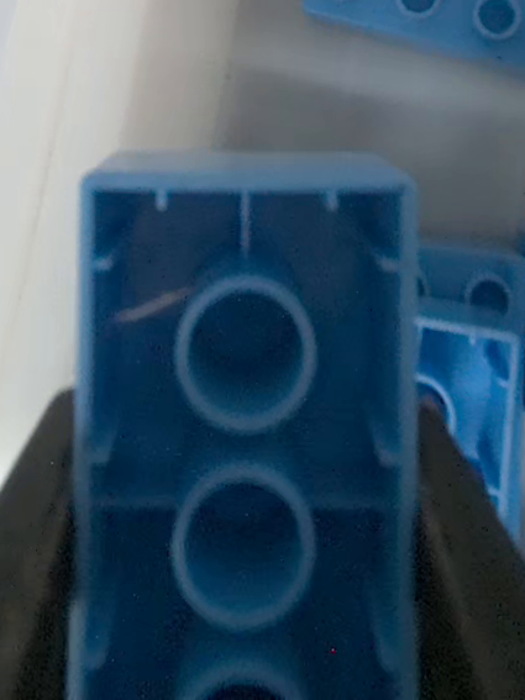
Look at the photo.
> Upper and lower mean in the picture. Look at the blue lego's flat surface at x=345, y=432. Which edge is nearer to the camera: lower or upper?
The upper edge
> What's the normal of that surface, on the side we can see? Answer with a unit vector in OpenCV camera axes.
x=0.02, y=0.26, z=-0.97
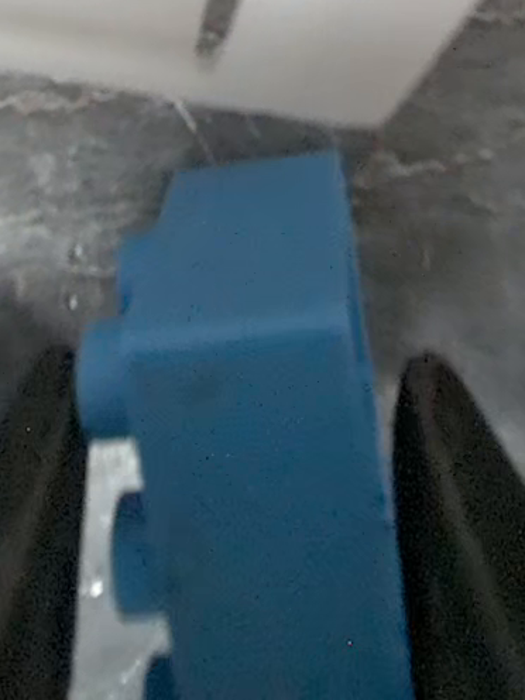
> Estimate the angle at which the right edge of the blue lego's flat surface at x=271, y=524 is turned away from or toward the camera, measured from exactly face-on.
1 deg away from the camera
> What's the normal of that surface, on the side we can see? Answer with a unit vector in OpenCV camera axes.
x=0.01, y=0.45, z=-0.89
